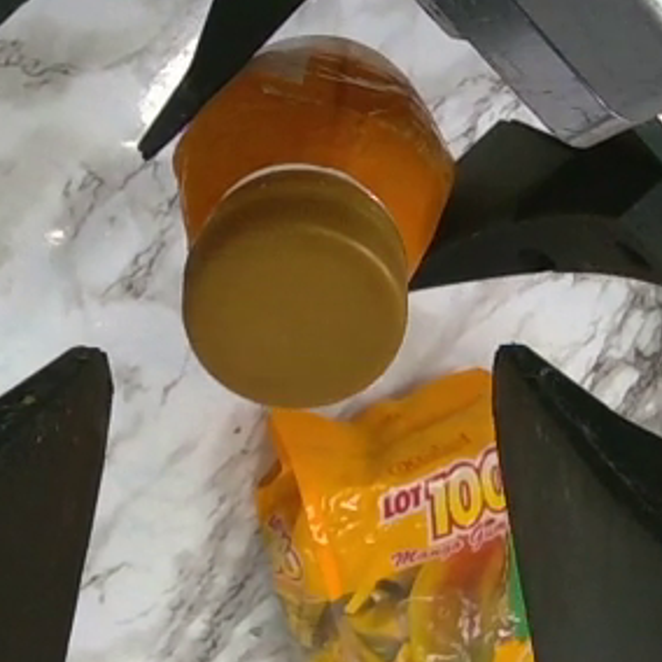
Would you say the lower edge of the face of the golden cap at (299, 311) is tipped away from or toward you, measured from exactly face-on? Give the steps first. Normal (right, down, forward): [0.03, 0.52, -0.85]
Result: Away from me.
